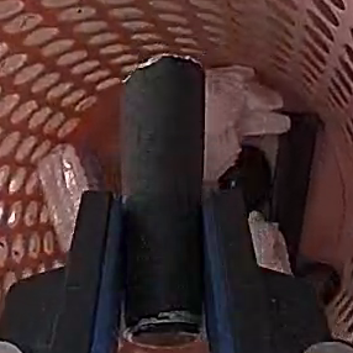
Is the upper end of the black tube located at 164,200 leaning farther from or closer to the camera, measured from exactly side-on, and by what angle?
34 deg farther from the camera.
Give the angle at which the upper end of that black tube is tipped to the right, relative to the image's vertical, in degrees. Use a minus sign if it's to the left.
0
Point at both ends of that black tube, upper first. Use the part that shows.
165,56 and 163,345
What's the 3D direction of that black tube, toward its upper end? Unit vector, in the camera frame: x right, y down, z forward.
(0.00, -0.83, 0.56)
